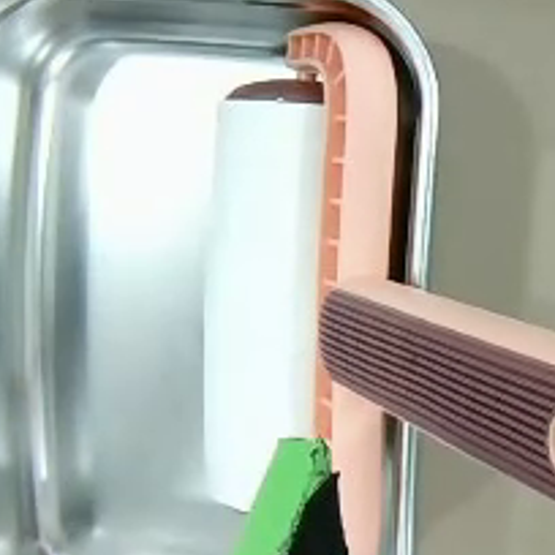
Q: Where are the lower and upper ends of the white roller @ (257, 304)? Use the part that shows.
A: (247, 510) and (277, 99)
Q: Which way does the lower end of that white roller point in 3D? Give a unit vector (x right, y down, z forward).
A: x=-0.09, y=0.98, z=0.16
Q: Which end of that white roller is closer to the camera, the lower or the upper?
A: Upper
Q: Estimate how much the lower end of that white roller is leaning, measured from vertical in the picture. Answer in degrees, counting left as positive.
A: 4
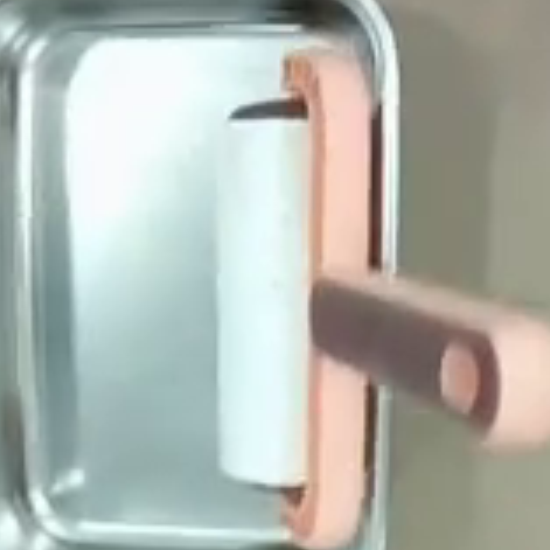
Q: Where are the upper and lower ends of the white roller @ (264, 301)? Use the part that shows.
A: (262, 117) and (267, 485)
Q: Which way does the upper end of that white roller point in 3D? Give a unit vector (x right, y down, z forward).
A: x=-0.01, y=-1.00, z=-0.09
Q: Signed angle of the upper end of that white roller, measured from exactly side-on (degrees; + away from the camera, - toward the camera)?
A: -7
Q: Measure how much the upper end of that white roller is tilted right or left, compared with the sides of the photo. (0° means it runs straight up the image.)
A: Left by 1 degree
